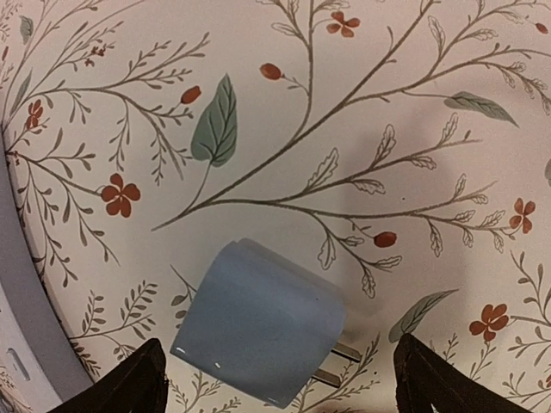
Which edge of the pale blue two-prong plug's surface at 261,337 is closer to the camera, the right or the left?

right

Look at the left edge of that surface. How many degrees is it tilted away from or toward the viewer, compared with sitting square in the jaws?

away by 6 degrees

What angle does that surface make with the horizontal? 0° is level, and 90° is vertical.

3 degrees

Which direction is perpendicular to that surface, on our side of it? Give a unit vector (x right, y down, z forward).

(-0.12, 0.03, -0.99)

